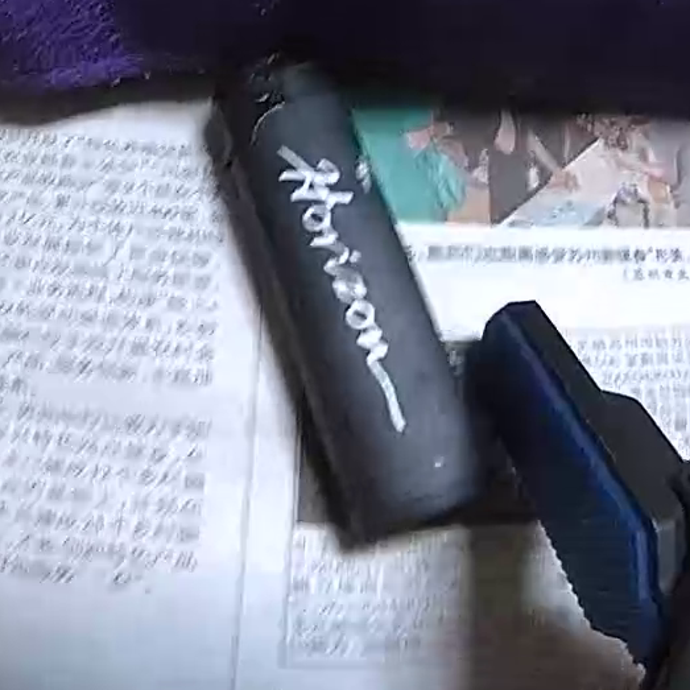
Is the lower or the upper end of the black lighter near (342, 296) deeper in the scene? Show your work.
Ends: upper (249, 69); lower (431, 521)
Axis, lower to upper (right, down, forward): x=-0.36, y=-0.90, z=0.23
Result: The upper end
